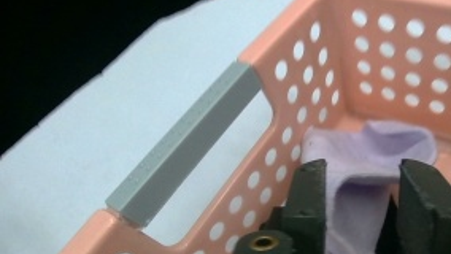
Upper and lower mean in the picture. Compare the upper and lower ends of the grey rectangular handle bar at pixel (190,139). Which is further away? Upper.
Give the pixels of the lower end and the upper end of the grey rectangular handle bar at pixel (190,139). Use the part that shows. (122,217) and (252,68)
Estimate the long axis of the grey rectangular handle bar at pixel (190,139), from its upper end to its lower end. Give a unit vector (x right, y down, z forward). (-0.60, 0.74, -0.30)
